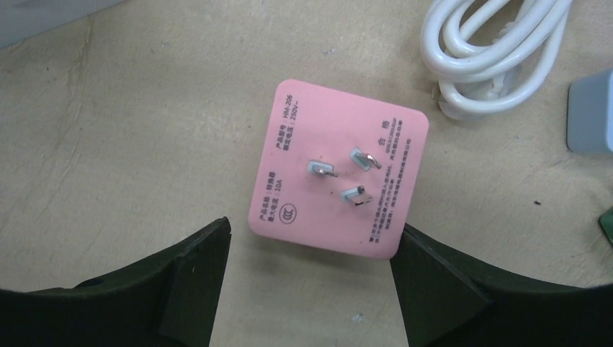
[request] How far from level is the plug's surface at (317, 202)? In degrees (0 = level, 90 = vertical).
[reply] 4°
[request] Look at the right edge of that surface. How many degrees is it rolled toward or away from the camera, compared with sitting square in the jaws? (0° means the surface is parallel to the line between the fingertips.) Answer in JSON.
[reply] {"direction": "away", "degrees": 5}
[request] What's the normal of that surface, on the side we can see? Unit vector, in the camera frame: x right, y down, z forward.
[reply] (0.07, 0.09, -0.99)
